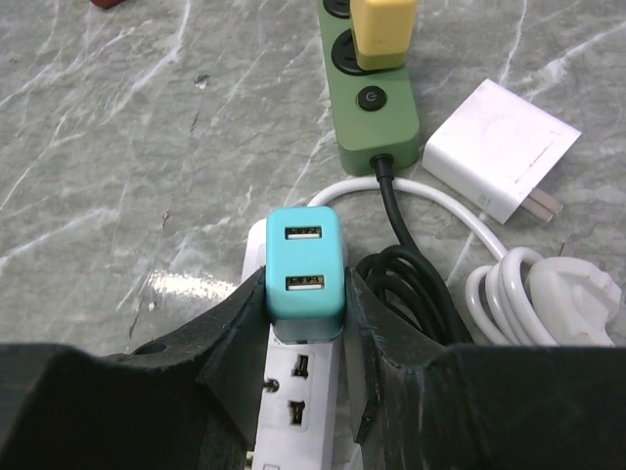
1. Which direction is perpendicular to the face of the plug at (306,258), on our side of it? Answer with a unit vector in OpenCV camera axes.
(0.01, -0.33, -0.94)
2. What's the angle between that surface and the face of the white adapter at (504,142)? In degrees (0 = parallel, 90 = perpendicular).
13 deg
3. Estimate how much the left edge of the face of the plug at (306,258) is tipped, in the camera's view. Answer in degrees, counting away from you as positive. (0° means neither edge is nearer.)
1
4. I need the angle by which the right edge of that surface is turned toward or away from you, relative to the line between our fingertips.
2 deg away from me
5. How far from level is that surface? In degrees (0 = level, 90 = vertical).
11 deg
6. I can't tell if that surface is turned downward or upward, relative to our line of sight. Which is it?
Upward
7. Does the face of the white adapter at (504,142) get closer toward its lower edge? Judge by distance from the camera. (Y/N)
Y
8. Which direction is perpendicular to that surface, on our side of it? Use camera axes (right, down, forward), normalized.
(-0.21, -0.31, -0.93)
